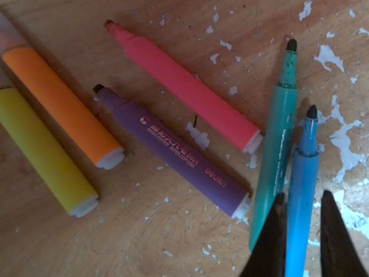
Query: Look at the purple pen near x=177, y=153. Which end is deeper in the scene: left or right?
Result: left
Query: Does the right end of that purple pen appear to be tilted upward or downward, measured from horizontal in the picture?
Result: down
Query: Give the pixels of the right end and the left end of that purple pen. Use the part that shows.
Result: x=247, y=210 and x=95, y=86
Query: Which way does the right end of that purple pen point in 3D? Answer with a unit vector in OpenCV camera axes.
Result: (0.72, 0.61, -0.32)
